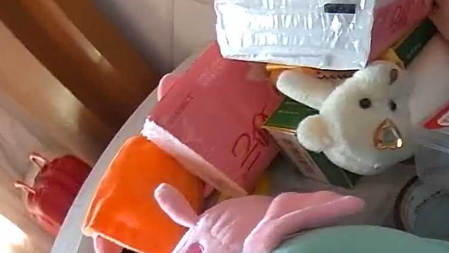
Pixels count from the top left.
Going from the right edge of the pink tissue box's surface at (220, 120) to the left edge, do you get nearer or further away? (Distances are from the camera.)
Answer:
nearer
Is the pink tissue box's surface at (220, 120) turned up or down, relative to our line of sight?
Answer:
up
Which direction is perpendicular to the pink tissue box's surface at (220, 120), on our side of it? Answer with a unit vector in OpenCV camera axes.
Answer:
x=0.16, y=-0.18, z=-0.97
